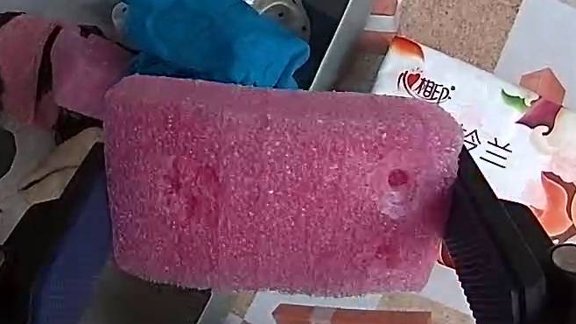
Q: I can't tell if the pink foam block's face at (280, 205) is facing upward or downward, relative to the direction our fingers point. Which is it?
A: upward
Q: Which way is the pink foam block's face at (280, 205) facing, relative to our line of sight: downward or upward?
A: downward
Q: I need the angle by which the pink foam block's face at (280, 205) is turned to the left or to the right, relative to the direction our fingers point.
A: to the left by 1 deg
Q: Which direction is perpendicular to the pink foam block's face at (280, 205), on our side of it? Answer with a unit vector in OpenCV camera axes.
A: (0.00, 0.35, -0.93)
